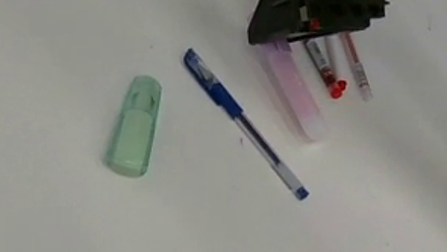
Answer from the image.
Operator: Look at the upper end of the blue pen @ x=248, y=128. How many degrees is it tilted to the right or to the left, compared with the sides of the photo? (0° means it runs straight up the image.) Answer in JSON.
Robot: {"direction": "left", "degrees": 40}
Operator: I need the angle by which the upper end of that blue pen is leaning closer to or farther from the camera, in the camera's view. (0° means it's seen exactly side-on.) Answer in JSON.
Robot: {"direction": "farther", "degrees": 16}
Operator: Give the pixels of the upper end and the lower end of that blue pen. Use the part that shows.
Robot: x=185, y=53 and x=305, y=197
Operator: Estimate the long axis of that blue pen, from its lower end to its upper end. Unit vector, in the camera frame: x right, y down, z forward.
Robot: x=-0.62, y=-0.73, z=0.29
